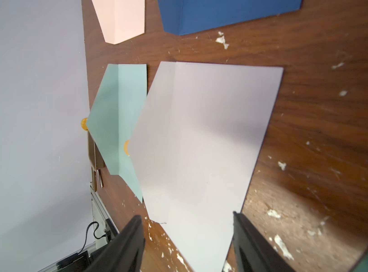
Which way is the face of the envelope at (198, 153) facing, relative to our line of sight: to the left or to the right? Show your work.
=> Normal (right, down, forward): [-0.71, 0.07, -0.70]
Result: left
